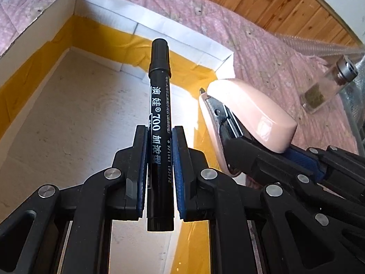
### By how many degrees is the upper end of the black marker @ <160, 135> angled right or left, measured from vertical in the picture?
1° left

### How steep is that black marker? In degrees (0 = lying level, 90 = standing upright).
2°

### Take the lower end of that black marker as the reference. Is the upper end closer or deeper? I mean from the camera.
deeper

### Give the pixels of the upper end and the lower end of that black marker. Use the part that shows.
<159, 38> and <161, 231>

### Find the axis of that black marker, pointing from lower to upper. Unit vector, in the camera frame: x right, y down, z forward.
(-0.06, -0.94, 0.35)

